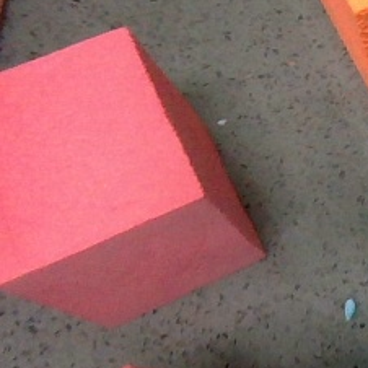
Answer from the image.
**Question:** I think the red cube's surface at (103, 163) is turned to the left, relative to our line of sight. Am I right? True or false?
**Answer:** true

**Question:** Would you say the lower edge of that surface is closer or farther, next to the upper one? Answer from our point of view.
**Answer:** closer

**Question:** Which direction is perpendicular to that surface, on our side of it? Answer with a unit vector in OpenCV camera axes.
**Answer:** (-0.36, -0.41, -0.84)

